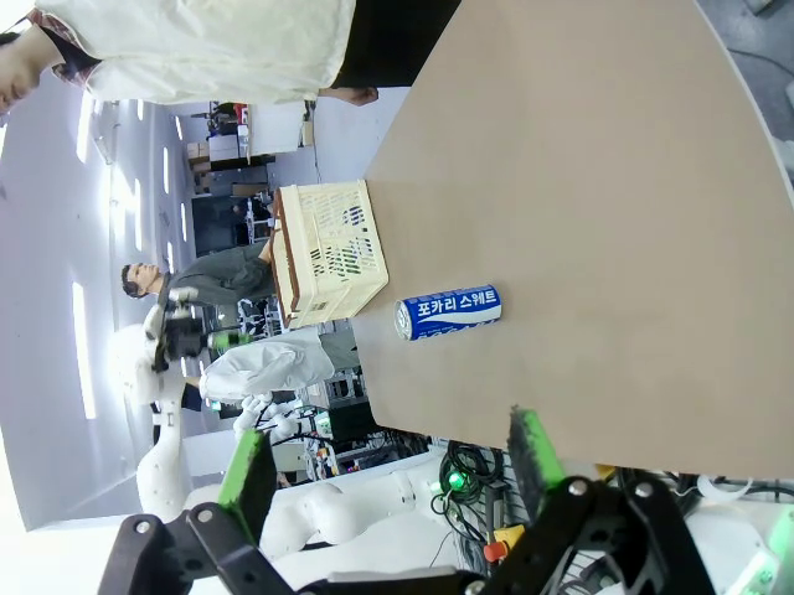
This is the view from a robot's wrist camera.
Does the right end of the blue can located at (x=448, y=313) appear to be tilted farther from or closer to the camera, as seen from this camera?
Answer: Farther from the camera
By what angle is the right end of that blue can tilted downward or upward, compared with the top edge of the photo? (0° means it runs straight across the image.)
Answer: 10° upward
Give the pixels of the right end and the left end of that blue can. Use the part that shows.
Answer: (x=501, y=303) and (x=395, y=322)
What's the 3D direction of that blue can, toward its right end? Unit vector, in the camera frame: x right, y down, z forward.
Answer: x=0.97, y=-0.16, z=0.20
